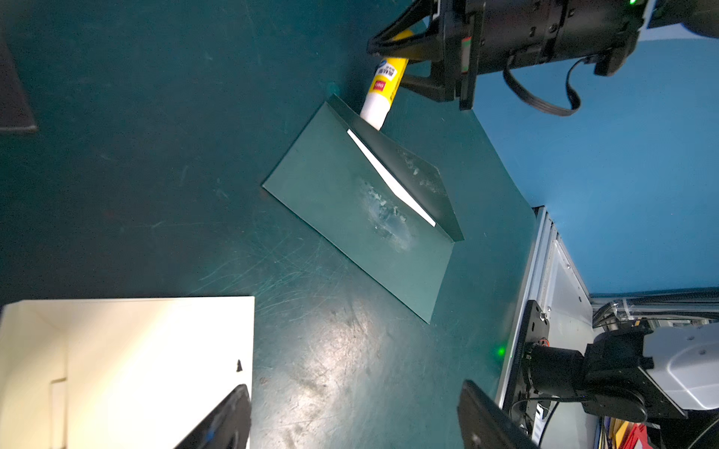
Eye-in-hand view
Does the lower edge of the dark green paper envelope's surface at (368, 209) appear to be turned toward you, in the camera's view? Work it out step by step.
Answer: Normal (right, down, forward): (0.57, -0.19, -0.80)
Result: yes
